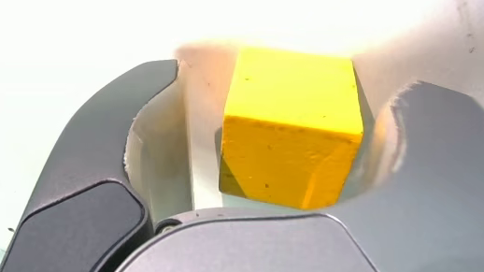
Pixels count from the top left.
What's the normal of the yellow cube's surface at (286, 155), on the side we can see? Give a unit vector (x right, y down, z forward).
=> (-0.15, 0.63, -0.76)
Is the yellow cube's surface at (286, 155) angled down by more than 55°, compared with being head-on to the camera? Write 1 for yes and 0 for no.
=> 0
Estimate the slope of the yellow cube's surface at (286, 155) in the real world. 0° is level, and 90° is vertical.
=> 4°
